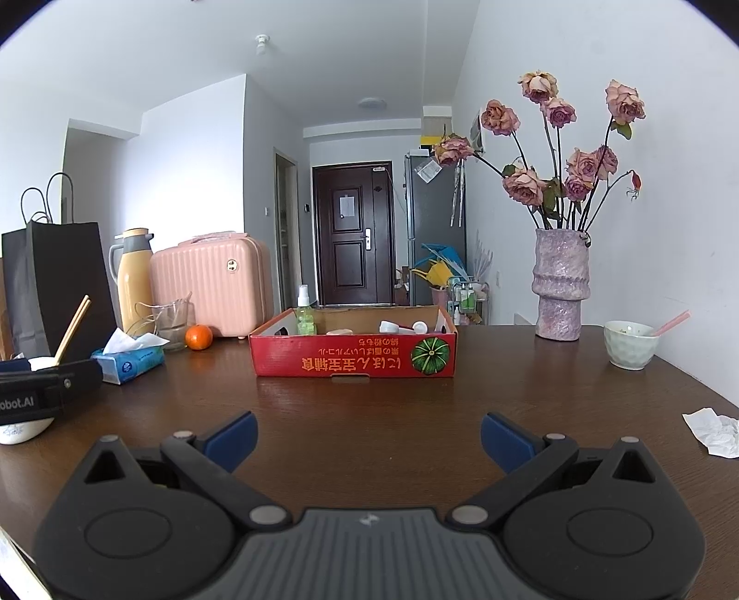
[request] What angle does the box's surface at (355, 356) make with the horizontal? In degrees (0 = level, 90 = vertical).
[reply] 87 deg.
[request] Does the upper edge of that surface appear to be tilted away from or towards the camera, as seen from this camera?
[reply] Towards.
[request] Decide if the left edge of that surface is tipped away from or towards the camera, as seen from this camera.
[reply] Away.
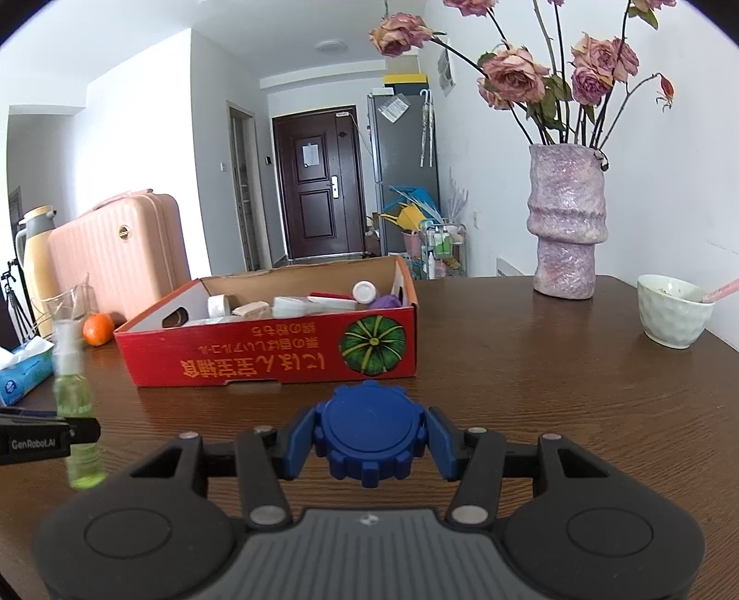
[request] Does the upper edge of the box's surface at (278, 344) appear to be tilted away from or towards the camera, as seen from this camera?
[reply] Towards.
